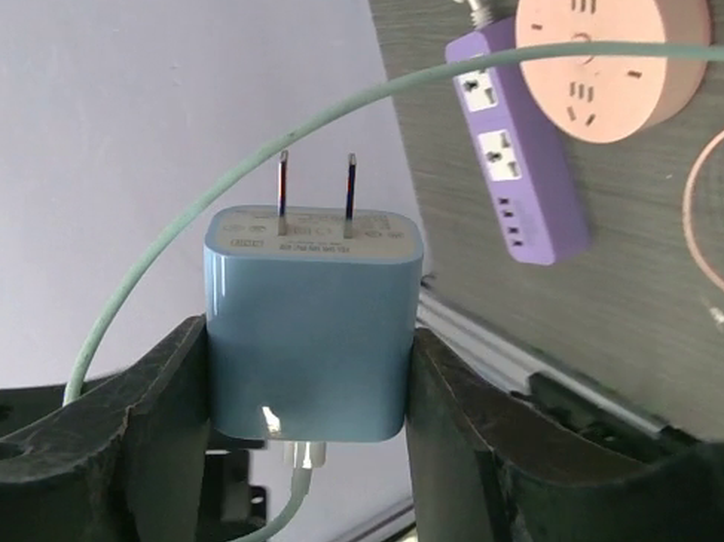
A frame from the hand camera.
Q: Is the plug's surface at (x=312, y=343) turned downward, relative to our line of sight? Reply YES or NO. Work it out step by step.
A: Normal (right, down, forward): [0.08, 0.38, -0.92]
Result: YES
